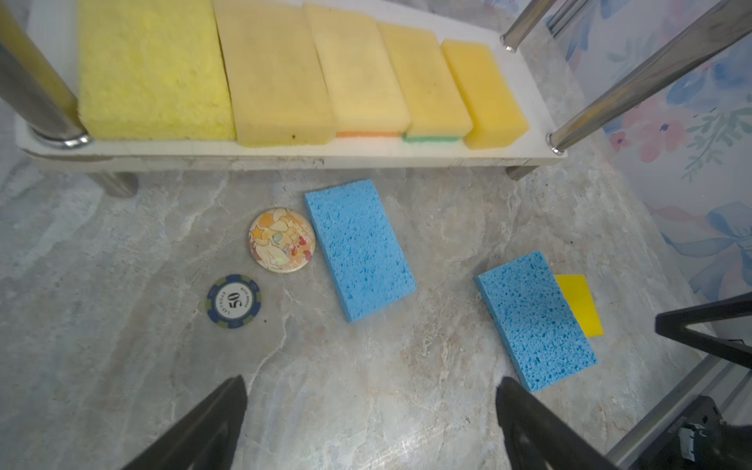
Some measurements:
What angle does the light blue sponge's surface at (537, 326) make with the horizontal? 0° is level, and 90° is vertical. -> 25 deg.
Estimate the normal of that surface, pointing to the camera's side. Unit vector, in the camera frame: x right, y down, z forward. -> (-0.03, -0.24, -0.97)
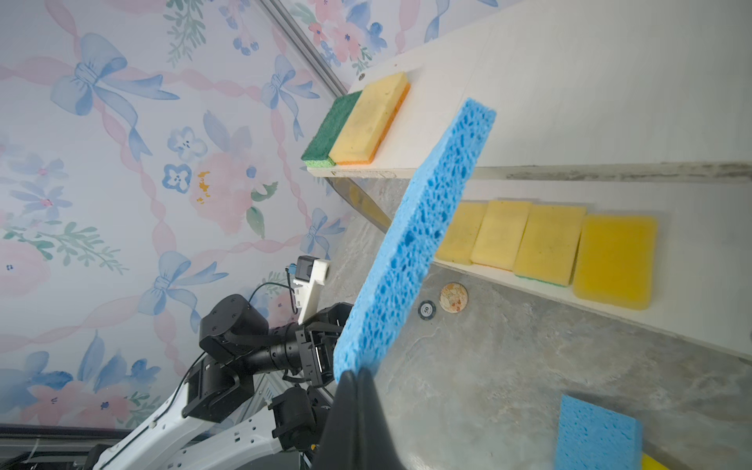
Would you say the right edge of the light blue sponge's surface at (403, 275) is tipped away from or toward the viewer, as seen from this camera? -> Away.
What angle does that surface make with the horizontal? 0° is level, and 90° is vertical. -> 59 deg.
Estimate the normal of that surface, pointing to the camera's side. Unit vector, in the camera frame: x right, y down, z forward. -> (0.30, -0.09, -0.95)
